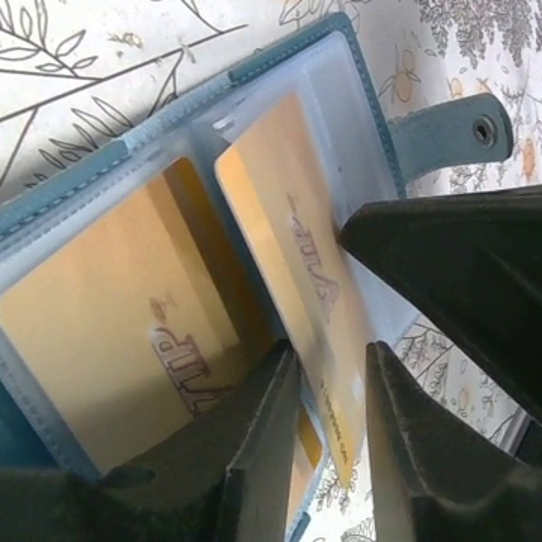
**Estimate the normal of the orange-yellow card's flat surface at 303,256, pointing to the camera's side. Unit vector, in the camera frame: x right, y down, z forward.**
[0.88, -0.12, -0.45]

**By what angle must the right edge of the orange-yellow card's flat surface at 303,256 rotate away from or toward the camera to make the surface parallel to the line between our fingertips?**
Turn it toward the camera by 68 degrees.

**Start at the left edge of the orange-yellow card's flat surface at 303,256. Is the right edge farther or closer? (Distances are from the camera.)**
Farther.

